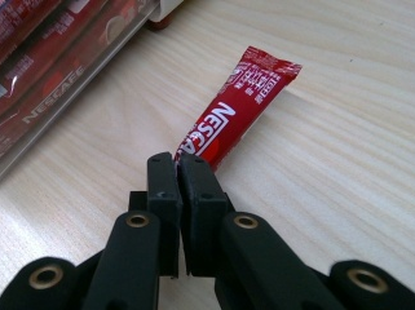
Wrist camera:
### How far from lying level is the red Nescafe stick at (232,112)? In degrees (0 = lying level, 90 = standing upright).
10 deg

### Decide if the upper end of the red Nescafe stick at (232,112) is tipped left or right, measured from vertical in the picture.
right

